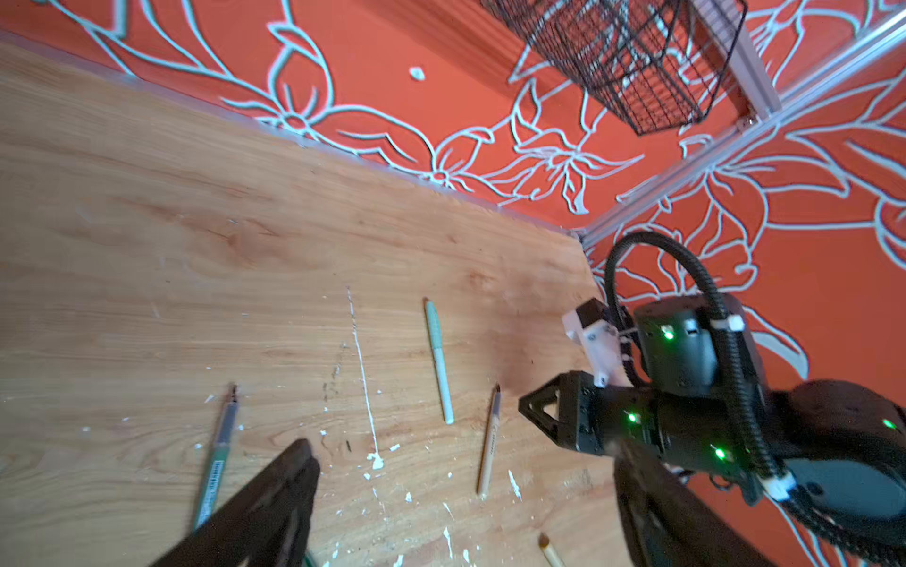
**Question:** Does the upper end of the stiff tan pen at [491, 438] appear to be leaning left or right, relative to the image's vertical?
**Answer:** right

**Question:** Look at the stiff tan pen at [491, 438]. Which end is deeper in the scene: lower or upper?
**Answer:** the upper end

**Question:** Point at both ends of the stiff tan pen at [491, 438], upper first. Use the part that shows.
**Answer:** [499, 384] and [481, 499]

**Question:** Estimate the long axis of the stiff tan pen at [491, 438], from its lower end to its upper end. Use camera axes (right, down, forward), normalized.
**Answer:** x=0.25, y=-0.74, z=0.63

